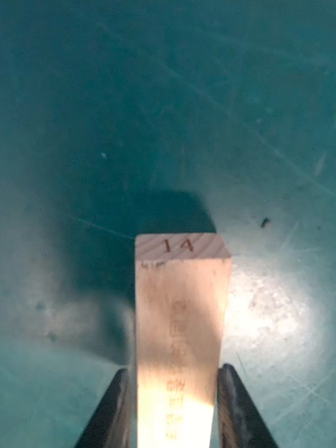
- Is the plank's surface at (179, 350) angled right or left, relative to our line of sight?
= Right
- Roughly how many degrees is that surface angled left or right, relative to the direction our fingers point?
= 4° right
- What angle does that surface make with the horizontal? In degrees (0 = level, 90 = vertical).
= 2°
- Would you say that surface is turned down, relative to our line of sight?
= Yes
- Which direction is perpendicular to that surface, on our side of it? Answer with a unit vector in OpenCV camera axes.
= [0.07, 0.38, -0.92]
